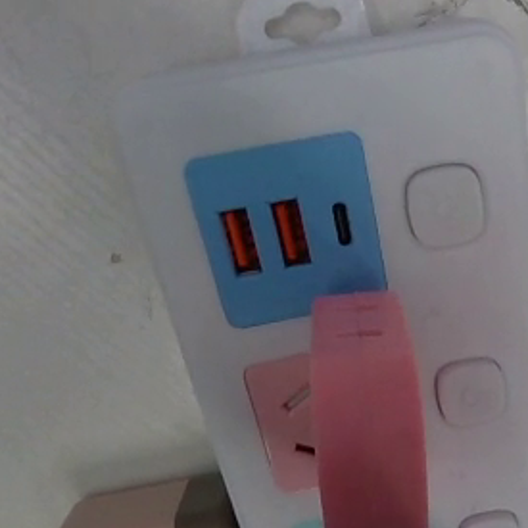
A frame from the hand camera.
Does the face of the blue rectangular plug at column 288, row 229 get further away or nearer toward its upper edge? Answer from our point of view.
Nearer.
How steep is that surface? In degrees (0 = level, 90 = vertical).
3°.
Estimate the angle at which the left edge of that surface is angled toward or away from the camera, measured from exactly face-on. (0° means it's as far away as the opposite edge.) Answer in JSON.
{"direction": "away", "degrees": 4}
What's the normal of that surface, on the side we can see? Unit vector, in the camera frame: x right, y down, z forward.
x=-0.10, y=0.23, z=-0.97
